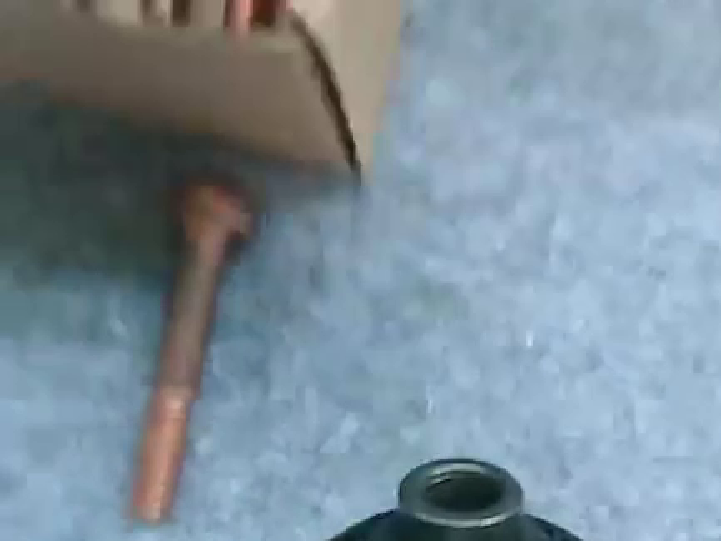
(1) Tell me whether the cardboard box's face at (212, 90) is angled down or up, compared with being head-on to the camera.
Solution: down
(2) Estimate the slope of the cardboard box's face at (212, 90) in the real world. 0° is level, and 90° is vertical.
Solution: 81 degrees
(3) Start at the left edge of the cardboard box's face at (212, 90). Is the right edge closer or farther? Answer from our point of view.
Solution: closer
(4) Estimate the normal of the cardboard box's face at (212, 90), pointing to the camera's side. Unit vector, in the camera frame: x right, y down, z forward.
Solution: (-0.27, 0.94, -0.20)
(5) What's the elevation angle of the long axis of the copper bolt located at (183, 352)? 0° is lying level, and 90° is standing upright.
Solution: 2 degrees
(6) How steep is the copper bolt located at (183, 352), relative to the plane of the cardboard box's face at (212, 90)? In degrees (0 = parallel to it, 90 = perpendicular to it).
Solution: 80 degrees
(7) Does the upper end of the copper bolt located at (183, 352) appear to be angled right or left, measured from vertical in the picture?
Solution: right
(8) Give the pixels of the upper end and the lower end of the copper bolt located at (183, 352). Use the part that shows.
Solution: (219, 186) and (147, 522)
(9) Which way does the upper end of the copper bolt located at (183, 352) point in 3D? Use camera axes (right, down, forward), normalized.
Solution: (0.24, -0.97, 0.03)
